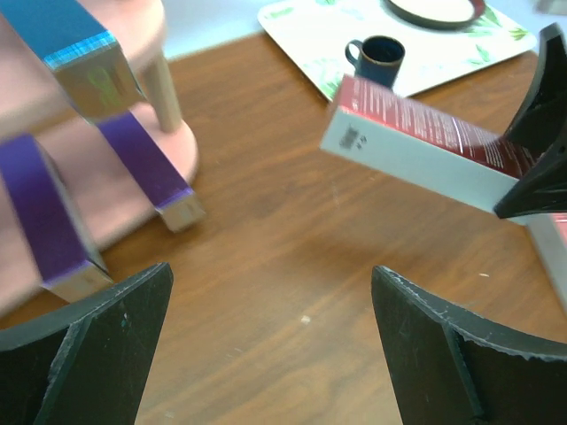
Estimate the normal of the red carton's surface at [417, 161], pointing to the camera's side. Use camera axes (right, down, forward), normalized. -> [-0.19, 0.74, -0.65]
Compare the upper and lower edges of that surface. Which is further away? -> Lower.
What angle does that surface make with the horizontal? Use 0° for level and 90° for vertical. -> 81 degrees.
